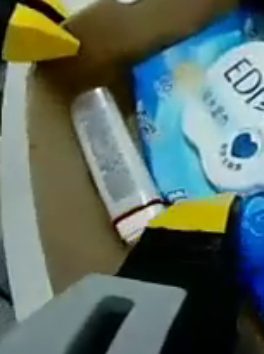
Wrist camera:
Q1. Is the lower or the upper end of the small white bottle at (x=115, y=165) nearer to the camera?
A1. lower

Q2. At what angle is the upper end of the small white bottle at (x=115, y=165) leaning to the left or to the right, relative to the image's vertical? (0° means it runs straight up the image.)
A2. left by 22 degrees

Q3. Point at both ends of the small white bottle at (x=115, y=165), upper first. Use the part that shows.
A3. (x=88, y=91) and (x=147, y=236)

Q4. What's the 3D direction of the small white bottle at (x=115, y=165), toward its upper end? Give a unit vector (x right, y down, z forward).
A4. x=-0.34, y=-0.81, z=0.48

